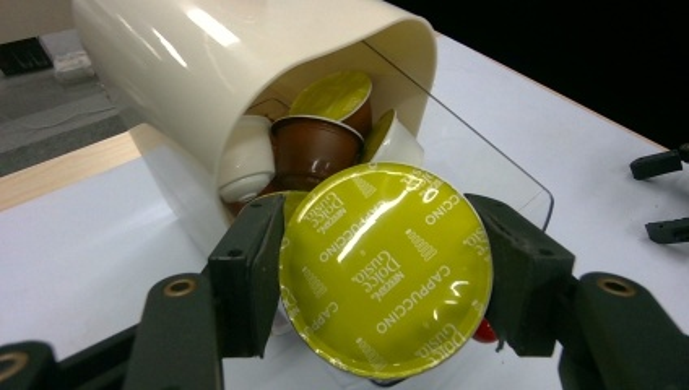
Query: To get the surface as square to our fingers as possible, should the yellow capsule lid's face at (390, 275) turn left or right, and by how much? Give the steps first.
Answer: Normal (right, down, forward): x=-0.08, y=-0.18, z=-0.98
Fingers: x=0.00, y=-0.30, z=0.95
Result: Turn it right by 5°.
